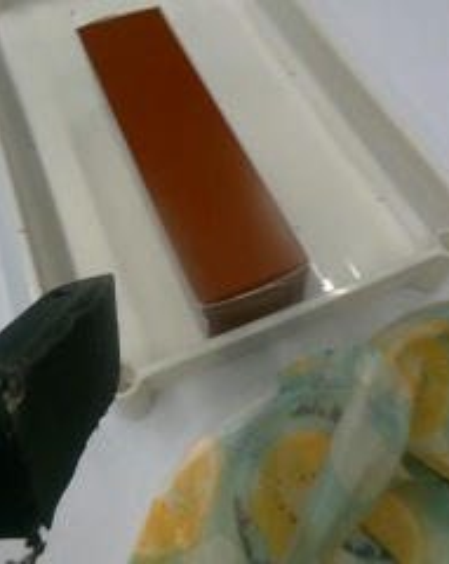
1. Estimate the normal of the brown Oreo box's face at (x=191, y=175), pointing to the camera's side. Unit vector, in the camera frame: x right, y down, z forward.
(-0.06, -0.47, -0.88)
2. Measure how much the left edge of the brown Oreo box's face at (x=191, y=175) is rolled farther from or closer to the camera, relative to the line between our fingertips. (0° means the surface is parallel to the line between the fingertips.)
closer by 1 degree
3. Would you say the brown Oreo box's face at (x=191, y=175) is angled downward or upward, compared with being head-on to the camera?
up
